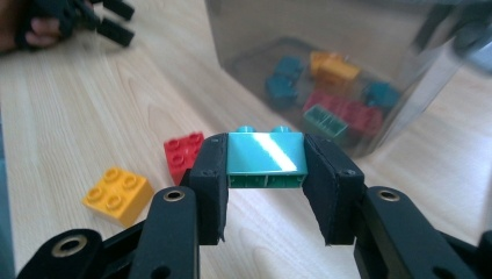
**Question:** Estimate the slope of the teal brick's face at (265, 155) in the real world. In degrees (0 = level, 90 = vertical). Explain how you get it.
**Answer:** Normal (right, down, forward): x=-0.01, y=-0.59, z=-0.80
Up: x=-0.03, y=-0.66, z=-0.75
Result: 5°

